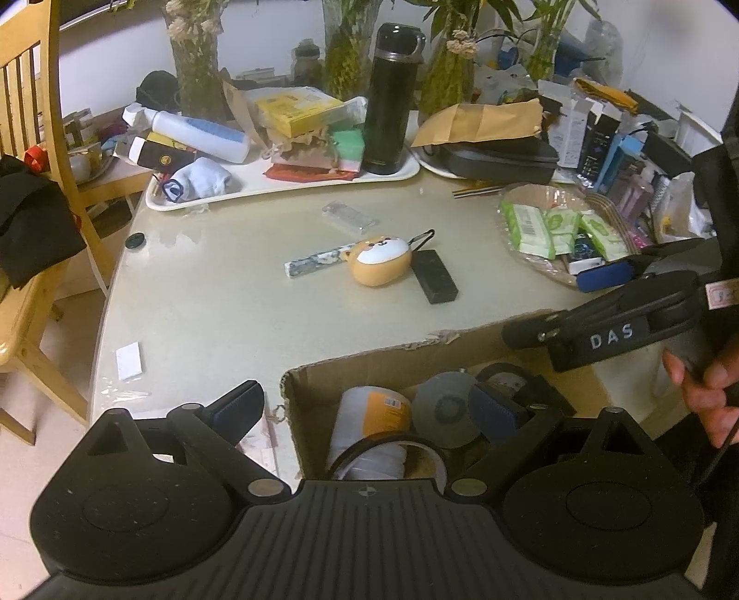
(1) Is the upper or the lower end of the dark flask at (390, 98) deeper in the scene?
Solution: lower
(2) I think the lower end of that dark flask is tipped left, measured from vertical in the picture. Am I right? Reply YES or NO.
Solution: YES
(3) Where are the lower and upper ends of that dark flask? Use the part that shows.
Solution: (379, 174) and (402, 24)
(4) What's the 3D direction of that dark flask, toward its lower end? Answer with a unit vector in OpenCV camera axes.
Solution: x=-0.10, y=0.61, z=0.79
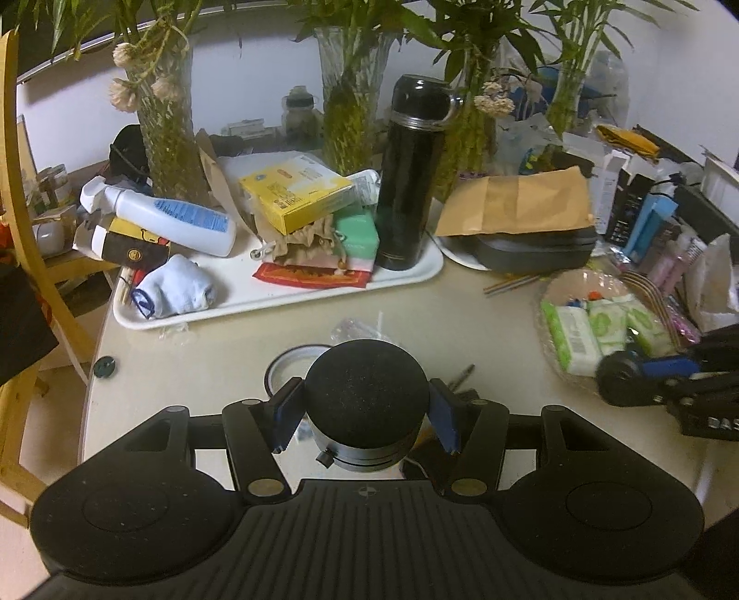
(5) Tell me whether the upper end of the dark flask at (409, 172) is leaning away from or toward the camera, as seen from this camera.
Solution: toward
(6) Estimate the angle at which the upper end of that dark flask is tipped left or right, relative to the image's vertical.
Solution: right by 10 degrees
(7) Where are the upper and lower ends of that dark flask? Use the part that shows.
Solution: (425, 77) and (391, 269)
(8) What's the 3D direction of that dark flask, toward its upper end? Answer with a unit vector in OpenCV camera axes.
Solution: x=0.10, y=-0.70, z=-0.70
